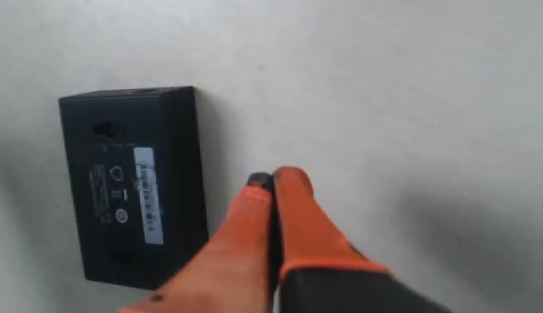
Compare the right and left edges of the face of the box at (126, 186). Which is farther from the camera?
the left edge
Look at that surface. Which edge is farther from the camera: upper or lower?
the lower edge
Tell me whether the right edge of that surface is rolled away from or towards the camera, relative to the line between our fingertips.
towards the camera
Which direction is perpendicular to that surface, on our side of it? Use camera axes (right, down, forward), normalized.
x=-0.37, y=0.30, z=-0.88
